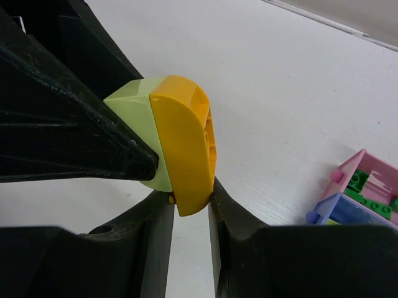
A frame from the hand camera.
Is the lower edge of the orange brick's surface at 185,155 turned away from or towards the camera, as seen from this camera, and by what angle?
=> 33° away.
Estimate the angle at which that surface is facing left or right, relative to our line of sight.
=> 1° right.
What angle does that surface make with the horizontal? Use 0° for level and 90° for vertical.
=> 55°.
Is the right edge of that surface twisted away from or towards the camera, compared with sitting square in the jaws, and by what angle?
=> 3° away.
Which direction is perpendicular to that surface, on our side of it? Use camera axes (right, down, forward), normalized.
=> x=0.05, y=0.53, z=-0.85
